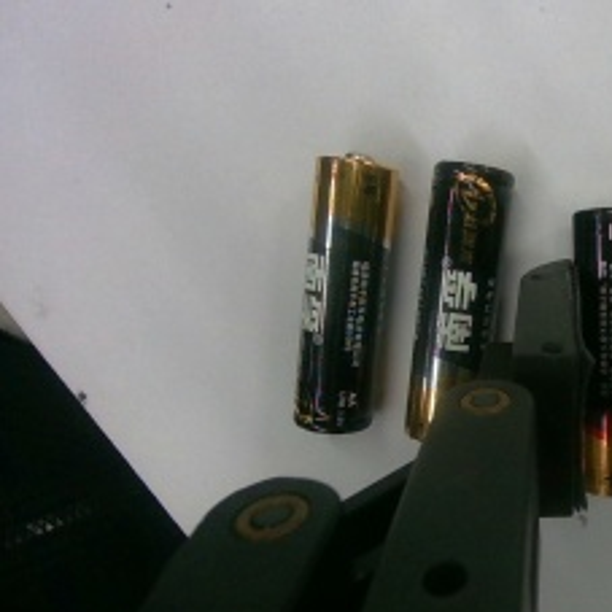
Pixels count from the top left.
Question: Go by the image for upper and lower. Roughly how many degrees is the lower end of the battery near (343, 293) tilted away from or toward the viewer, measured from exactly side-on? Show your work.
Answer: Ends: lower (327, 432); upper (359, 155)
Axis, upper to lower (right, down, forward): (-0.11, 0.99, 0.09)
Result: Away from the viewer by 4 degrees

